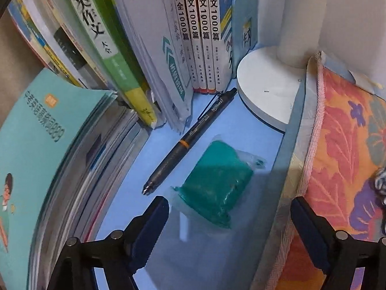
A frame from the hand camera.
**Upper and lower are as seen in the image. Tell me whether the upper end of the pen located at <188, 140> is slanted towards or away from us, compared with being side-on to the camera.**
away

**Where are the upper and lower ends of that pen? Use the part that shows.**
<235, 88> and <143, 194>

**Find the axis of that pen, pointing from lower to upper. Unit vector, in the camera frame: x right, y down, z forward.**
x=0.62, y=-0.73, z=0.30

